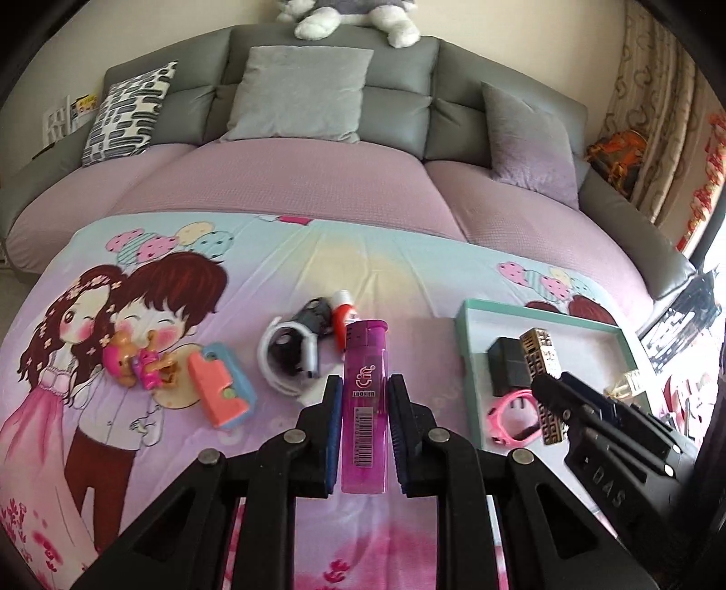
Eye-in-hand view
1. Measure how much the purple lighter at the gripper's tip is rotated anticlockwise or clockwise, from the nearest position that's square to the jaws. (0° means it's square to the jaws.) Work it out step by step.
Ends: upper (365, 320); lower (362, 494)
Axis, lower to upper (right, down, forward): x=0.02, y=-0.88, z=0.47
Fingers: x=-0.01, y=-0.20, z=0.98
Result: 1 degree clockwise
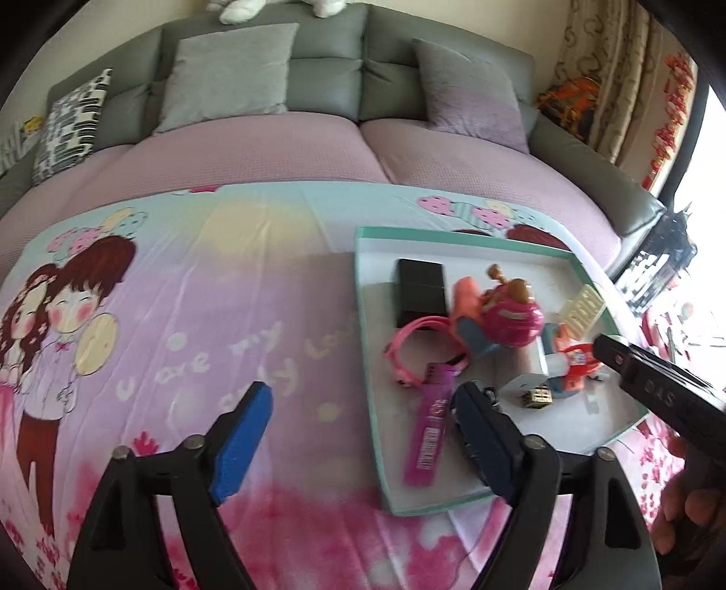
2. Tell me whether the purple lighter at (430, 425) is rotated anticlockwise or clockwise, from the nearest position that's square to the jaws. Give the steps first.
Ends: upper (440, 362); lower (417, 486)
Axis, lower to upper (right, down, forward): x=0.21, y=-0.89, z=0.42
Fingers: x=-0.01, y=-0.20, z=0.98
Result: Clockwise
